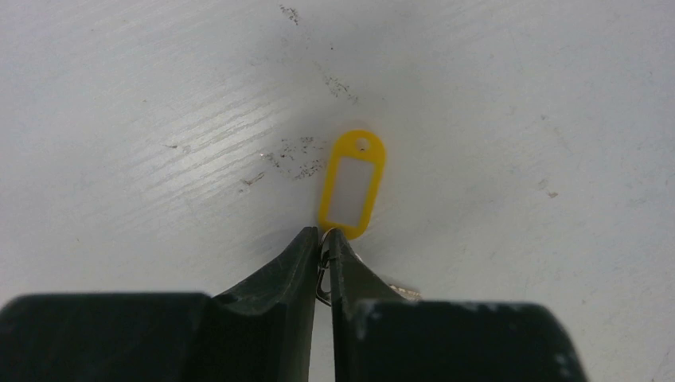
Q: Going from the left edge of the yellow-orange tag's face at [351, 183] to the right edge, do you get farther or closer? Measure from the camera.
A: Farther.
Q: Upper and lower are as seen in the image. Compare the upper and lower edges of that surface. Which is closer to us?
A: The upper edge.
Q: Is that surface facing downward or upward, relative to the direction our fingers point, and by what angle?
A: 36 degrees upward.
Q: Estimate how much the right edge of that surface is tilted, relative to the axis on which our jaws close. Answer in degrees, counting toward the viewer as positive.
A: -6
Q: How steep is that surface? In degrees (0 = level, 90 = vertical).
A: 1 degree.
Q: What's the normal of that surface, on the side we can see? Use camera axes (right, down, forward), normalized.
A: x=0.10, y=0.24, z=-0.97
